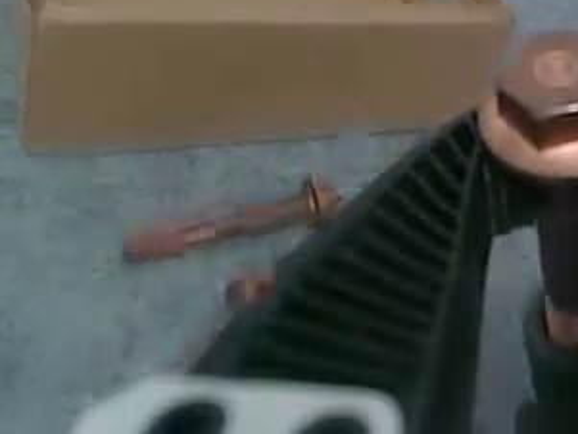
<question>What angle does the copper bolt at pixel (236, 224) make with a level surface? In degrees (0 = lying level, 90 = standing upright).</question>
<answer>5 degrees</answer>
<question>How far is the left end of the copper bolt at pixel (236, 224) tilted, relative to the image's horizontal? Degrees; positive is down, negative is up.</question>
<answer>14</answer>
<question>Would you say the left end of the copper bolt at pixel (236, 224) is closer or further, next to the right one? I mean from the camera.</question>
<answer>Closer</answer>
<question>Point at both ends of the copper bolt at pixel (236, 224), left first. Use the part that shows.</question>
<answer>(123, 251) and (340, 198)</answer>
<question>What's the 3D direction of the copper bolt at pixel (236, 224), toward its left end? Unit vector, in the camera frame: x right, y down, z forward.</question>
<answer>(-0.93, 0.19, -0.30)</answer>
